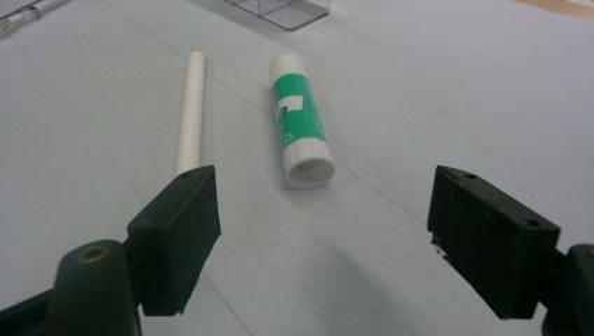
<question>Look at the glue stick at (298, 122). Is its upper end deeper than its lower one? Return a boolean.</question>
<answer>True</answer>
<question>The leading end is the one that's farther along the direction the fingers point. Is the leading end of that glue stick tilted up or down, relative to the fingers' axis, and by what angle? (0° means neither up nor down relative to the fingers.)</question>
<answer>Up by 36°.</answer>
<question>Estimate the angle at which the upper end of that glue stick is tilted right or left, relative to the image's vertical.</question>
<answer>Left by 11°.</answer>
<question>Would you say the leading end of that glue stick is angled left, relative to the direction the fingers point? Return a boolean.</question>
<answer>True</answer>
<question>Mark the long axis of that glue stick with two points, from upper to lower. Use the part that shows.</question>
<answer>(285, 53) and (311, 187)</answer>
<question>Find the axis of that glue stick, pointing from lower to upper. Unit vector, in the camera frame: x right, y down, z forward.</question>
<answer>x=-0.13, y=-0.80, z=0.59</answer>
